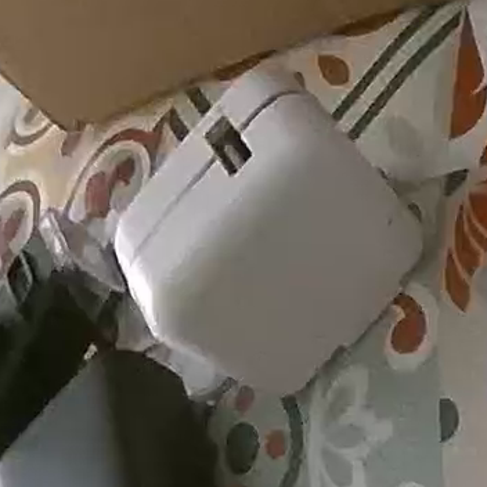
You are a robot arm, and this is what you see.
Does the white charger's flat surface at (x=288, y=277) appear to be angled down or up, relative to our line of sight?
down
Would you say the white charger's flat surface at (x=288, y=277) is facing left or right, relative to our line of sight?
right
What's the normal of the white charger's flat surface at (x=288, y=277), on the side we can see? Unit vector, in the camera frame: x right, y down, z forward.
(0.37, 0.56, -0.74)
